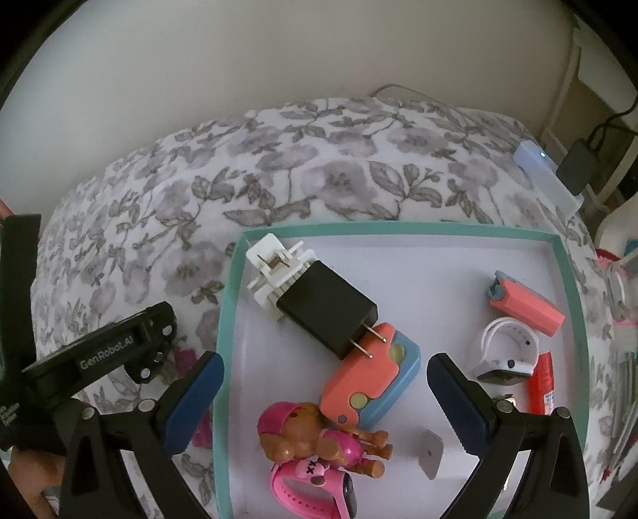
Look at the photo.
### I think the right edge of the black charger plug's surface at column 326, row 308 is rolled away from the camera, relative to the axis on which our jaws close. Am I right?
No

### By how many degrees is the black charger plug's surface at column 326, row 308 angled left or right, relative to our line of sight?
Left by 10°

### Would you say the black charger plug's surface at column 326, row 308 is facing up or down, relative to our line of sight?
Up

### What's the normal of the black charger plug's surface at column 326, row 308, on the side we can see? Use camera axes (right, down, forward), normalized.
[-0.20, -0.49, -0.85]

